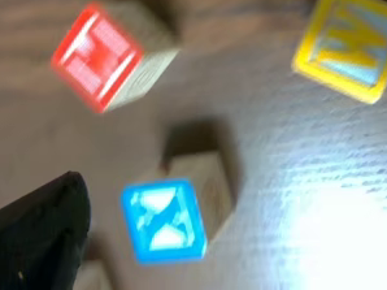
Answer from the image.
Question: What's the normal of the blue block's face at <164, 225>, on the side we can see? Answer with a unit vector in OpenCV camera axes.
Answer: x=-0.42, y=0.28, z=-0.86

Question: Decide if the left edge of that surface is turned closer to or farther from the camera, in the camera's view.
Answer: farther from the camera

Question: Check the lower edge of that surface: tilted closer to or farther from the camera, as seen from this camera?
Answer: farther from the camera

